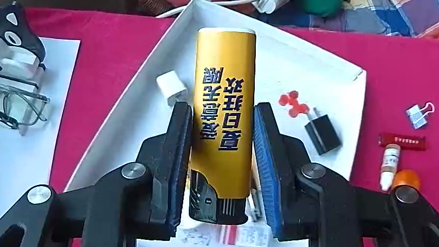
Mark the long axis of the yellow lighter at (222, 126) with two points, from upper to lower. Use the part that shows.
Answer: (226, 28) and (219, 224)
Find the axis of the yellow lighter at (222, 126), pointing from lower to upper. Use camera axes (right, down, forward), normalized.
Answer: (0.04, -1.00, -0.06)
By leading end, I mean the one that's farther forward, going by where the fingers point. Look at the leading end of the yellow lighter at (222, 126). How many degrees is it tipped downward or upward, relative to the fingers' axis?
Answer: Upward by 63 deg.
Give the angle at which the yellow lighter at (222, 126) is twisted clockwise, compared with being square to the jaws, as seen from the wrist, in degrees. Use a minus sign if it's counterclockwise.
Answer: 2
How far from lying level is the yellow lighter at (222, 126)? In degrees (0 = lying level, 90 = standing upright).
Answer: 25 deg.
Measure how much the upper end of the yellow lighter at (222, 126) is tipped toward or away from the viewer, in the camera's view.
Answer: Toward the viewer by 5 deg.
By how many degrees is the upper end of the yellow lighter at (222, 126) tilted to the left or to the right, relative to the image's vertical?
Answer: To the right by 2 deg.
